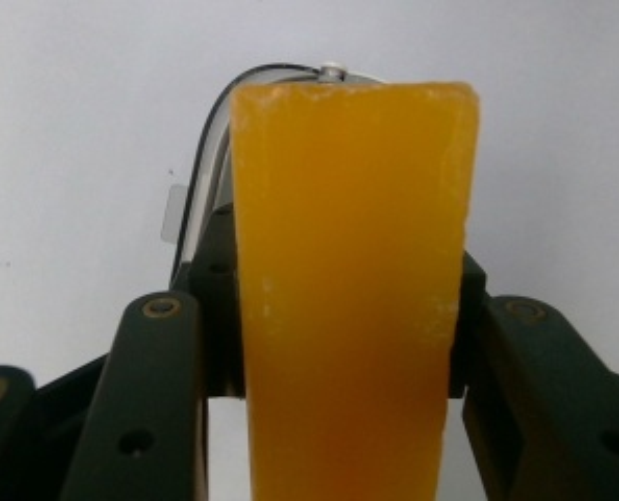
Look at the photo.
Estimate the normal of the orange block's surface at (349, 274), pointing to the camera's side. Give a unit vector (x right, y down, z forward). (0.05, 0.22, -0.97)
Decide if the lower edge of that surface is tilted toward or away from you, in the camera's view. Away.
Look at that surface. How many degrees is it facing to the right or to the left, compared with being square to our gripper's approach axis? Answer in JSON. {"direction": "none", "degrees": 0}
